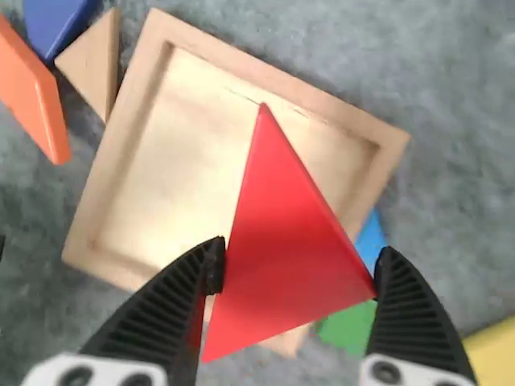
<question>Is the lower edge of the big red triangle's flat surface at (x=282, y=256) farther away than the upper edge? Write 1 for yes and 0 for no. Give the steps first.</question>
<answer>Normal (right, down, forward): x=-0.11, y=0.44, z=-0.89
Result: 1</answer>
